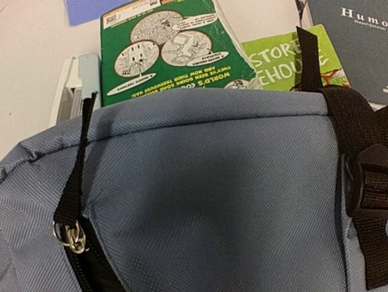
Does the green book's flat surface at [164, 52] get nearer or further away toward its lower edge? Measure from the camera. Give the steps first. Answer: Normal (right, down, forward): (-0.24, -0.44, -0.87)
Result: nearer
